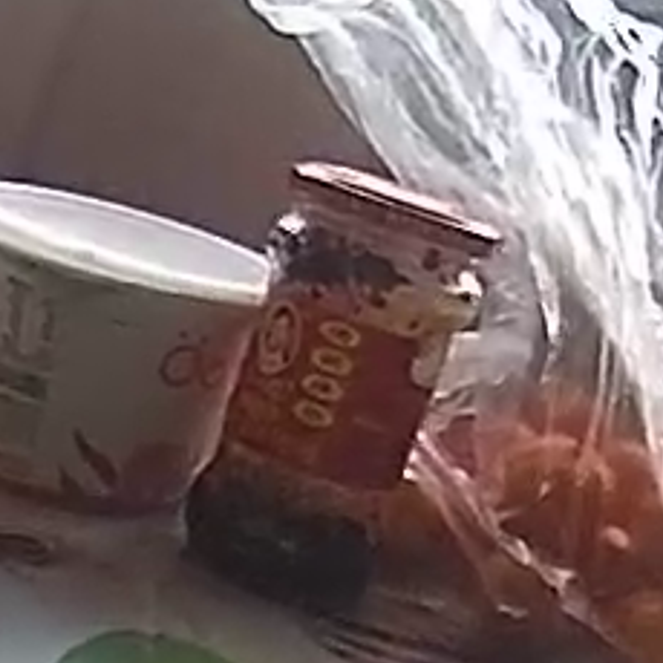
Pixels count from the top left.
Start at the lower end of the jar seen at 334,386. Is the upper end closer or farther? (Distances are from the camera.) Closer.
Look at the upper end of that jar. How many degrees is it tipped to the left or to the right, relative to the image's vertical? To the right by 21 degrees.
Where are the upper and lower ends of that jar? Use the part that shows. 409,187 and 259,587
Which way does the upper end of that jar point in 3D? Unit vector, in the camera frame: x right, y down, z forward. [0.34, -0.92, -0.19]
